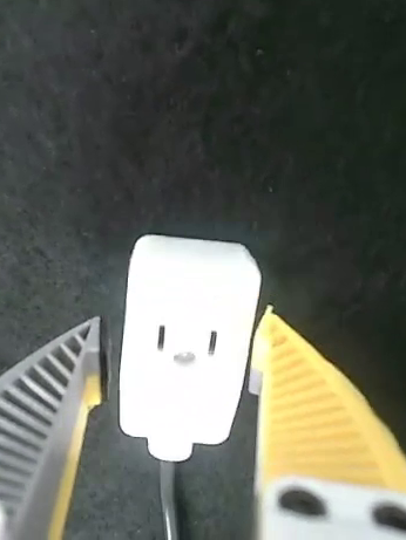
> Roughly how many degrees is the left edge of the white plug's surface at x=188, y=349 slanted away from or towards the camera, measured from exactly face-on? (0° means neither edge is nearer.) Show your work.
Normal (right, down, forward): (0.06, 0.34, -0.94)
Result: 2 deg towards
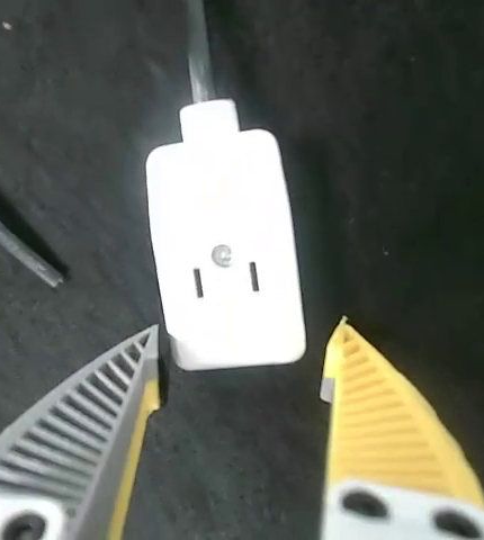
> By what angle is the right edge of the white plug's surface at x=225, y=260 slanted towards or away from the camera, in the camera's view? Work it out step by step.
Normal (right, down, forward): (-0.09, 0.07, -0.99)
Result: 7 deg towards
